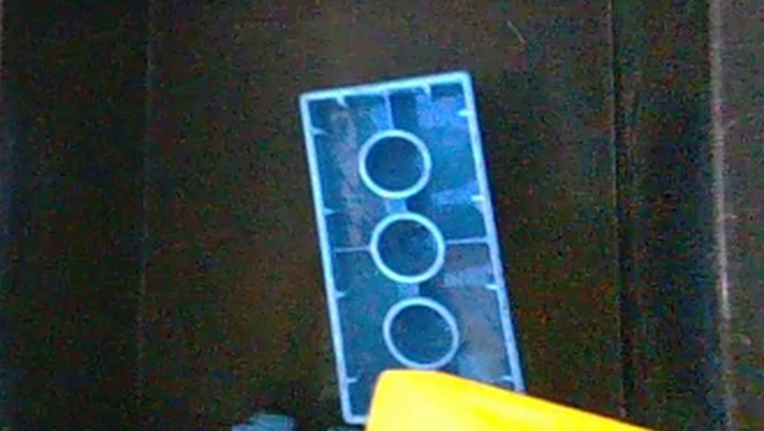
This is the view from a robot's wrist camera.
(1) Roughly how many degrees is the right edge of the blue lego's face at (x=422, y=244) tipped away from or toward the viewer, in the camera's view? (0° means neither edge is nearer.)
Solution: 5 degrees toward
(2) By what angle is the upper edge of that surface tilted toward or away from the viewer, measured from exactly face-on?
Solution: 3 degrees toward
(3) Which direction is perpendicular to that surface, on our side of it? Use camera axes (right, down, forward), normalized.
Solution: x=-0.12, y=0.03, z=-0.99
